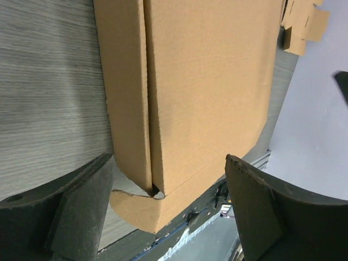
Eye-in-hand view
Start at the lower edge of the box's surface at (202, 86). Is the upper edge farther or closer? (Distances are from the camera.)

Closer.

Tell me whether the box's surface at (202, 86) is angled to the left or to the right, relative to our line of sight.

To the right.

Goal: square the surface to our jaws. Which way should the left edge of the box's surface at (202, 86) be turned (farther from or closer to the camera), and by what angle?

Turn it farther from the camera by 48 deg.

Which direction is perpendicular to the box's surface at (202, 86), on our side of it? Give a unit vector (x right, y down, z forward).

(0.75, 0.26, -0.61)

